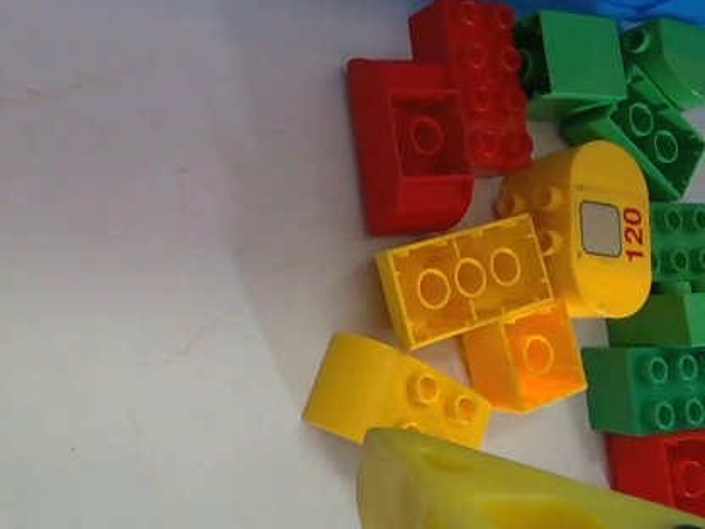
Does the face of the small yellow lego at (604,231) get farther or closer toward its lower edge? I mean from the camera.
Closer
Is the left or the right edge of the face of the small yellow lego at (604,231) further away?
Right
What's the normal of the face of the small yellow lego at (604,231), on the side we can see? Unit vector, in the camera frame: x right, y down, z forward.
x=0.57, y=-0.10, z=-0.82
